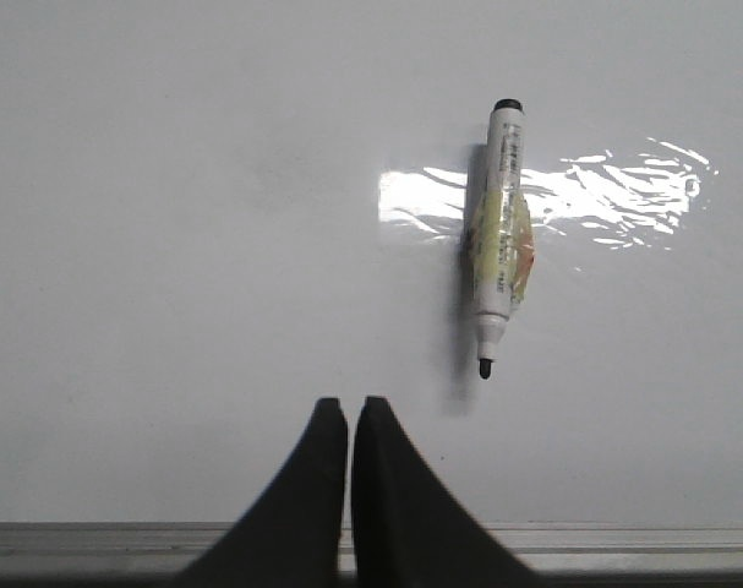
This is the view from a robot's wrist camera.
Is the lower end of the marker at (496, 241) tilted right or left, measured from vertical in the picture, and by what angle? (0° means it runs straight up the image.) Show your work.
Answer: Ends: lower (486, 379); upper (508, 99)
Result: 5° left.
